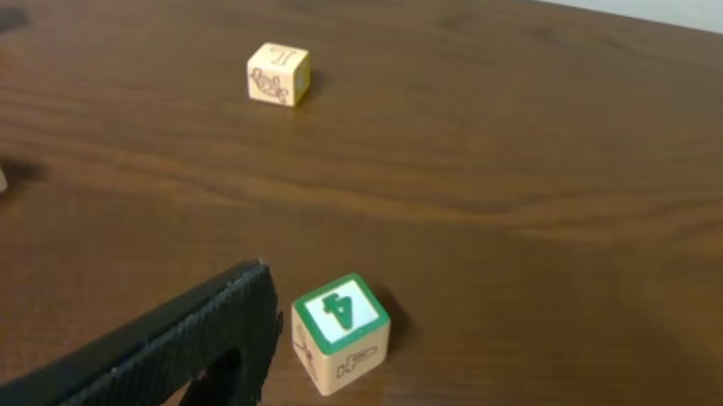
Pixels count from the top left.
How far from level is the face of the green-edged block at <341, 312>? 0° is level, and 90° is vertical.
0°
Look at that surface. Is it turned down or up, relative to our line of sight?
up
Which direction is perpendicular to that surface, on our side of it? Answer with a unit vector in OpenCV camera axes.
x=0.02, y=-0.69, z=-0.72
